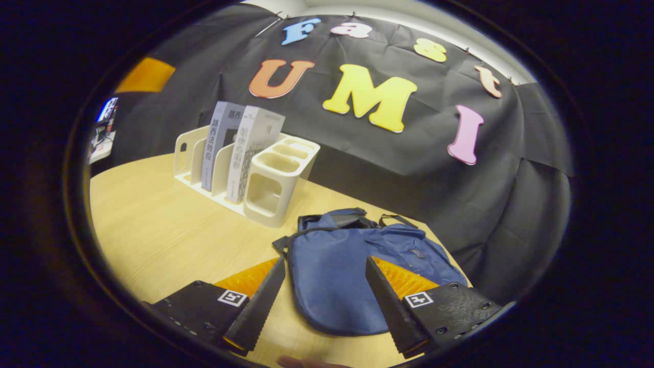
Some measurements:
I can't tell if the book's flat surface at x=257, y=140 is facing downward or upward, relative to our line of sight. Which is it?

Down

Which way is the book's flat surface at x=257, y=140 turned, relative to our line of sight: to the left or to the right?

Right

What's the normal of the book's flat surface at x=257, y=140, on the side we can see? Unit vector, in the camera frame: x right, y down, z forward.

(0.95, 0.32, 0.04)

